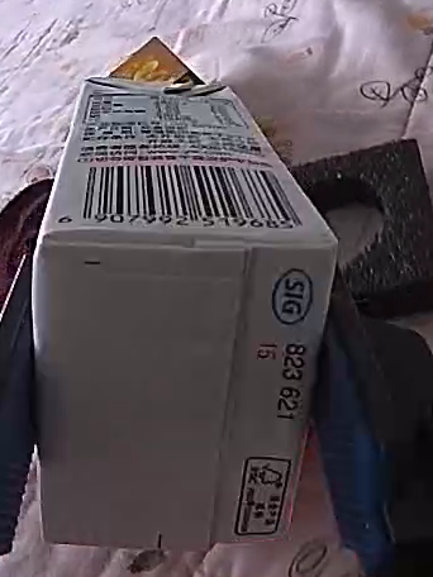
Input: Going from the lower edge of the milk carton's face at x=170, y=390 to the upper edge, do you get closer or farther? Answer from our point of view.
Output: Closer
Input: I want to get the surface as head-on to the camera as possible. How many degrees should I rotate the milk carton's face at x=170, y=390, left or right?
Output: 0 deg
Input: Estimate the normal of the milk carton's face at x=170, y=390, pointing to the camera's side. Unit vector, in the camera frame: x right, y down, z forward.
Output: [0.06, 0.42, -0.91]
